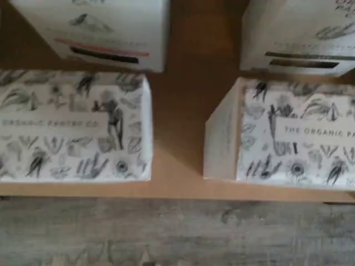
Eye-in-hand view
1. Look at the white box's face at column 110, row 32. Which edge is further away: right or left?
Left.
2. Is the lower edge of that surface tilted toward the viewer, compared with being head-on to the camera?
No.
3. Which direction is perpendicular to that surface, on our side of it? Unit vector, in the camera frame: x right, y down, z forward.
[-0.11, 0.98, -0.16]
